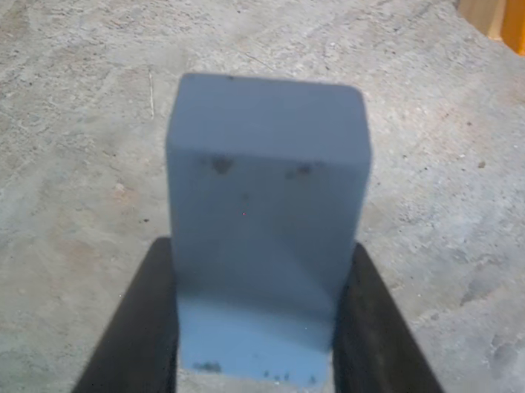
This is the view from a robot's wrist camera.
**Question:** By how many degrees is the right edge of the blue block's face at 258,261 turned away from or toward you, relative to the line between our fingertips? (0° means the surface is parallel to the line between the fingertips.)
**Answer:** 5 deg toward me

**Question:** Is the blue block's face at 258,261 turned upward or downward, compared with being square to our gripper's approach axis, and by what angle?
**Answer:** 3 deg downward

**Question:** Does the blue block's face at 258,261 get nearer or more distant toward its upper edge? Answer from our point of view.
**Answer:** Nearer

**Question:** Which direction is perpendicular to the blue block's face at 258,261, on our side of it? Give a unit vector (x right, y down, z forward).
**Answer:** x=-0.06, y=0.79, z=-0.61

